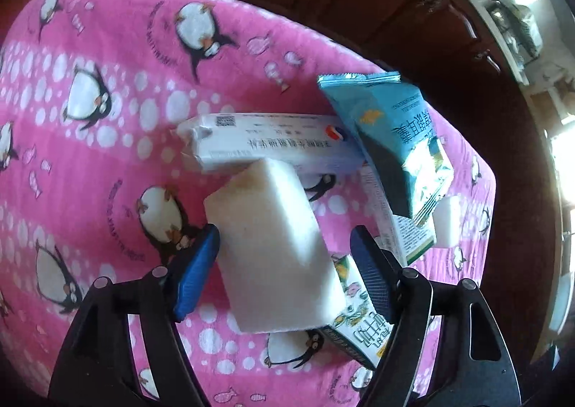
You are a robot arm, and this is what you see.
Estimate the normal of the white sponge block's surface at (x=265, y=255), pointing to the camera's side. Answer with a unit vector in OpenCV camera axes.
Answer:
[-0.37, -0.09, -0.92]
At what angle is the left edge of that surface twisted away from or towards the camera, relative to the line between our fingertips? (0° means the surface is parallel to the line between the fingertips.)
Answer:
Away by 23°.
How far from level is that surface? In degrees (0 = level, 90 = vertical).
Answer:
45°.
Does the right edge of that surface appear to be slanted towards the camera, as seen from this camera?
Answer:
Yes.
